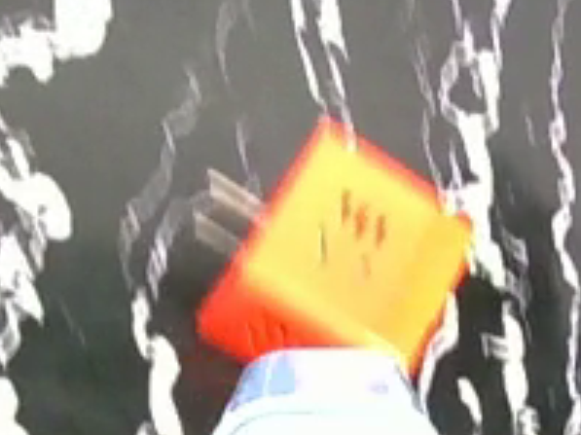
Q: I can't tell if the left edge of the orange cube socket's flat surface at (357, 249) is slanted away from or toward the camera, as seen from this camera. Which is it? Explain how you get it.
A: Normal (right, down, forward): x=0.26, y=-0.36, z=-0.90
Result: toward
